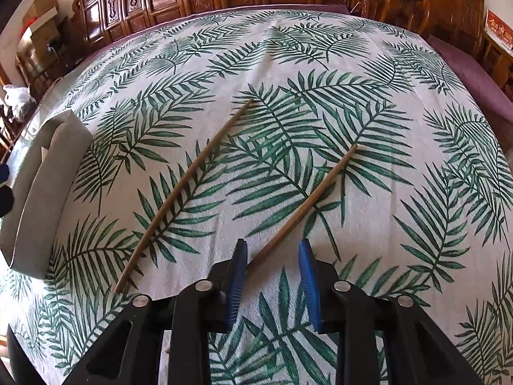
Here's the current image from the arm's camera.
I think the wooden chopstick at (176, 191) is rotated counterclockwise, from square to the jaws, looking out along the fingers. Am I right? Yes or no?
No.
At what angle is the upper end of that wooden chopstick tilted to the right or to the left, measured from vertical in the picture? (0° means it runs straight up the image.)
Right by 35°.
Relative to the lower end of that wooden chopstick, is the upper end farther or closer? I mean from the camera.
Farther.
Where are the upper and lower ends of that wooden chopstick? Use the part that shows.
(251, 99) and (116, 292)
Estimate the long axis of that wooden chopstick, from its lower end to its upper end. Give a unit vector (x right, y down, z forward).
(0.49, -0.80, 0.35)
